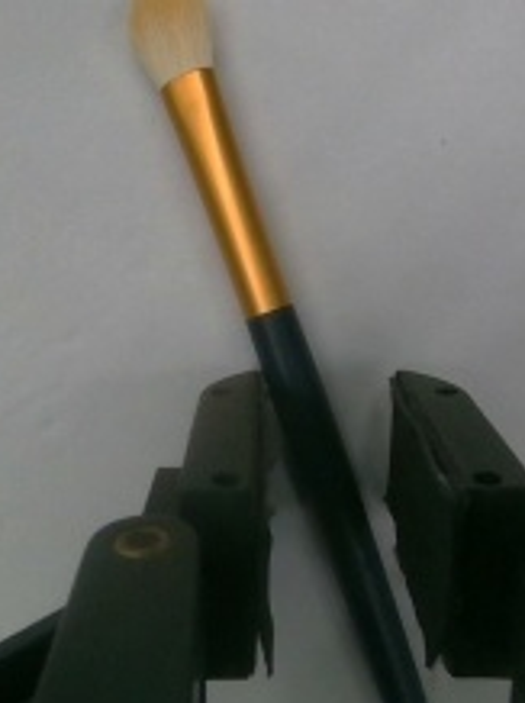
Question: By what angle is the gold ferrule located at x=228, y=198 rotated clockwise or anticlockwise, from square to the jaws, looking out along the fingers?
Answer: 21° anticlockwise

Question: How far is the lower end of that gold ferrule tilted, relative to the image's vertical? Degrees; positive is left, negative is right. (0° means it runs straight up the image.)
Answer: -20

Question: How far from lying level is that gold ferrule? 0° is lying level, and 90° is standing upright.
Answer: 0°

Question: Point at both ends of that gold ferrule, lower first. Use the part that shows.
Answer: x=270, y=311 and x=183, y=75

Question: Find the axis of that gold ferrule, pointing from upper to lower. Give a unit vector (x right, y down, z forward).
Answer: [0.35, 0.94, 0.06]

